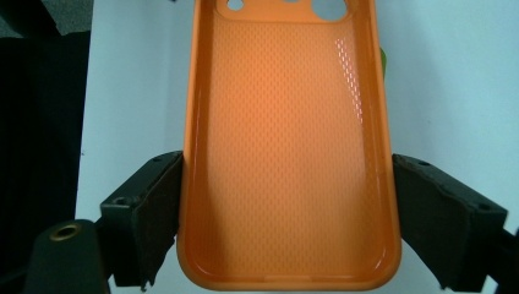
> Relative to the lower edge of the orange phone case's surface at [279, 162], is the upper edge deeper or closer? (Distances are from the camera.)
Deeper
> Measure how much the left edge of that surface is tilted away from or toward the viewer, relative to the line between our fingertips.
0 deg
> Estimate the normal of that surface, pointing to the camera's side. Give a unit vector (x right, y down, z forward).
x=0.01, y=-0.26, z=-0.97
